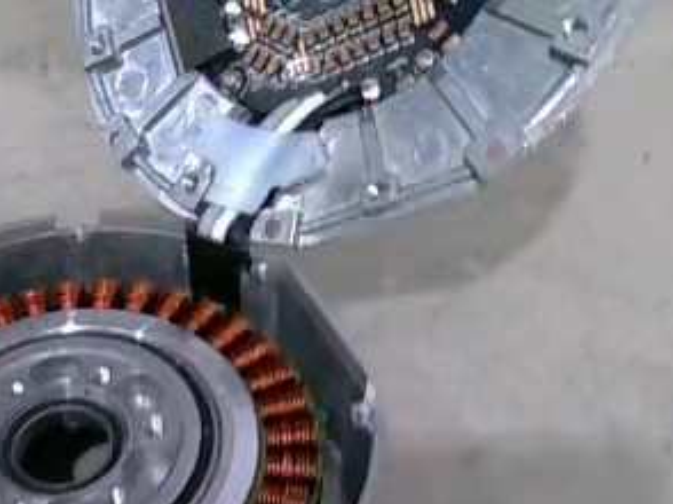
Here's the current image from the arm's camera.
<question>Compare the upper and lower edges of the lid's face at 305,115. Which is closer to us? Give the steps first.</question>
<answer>Normal (right, down, forward): x=-0.01, y=-0.24, z=-0.97
Result: Lower</answer>
